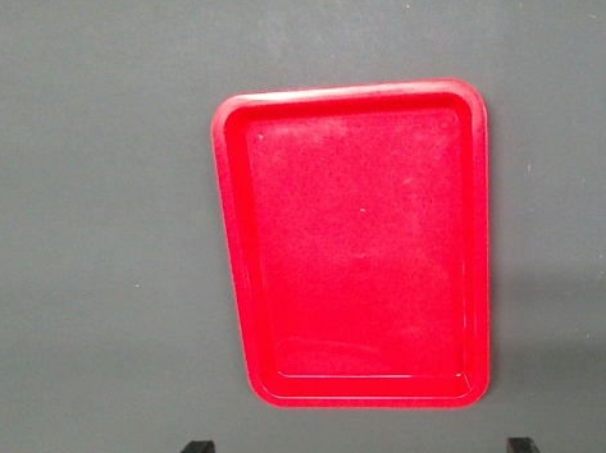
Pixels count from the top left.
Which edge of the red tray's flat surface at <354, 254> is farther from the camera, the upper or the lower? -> the lower edge
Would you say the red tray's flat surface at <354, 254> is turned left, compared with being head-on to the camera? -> yes
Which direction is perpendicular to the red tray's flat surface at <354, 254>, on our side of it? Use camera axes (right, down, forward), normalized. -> [-0.29, 0.17, -0.94]
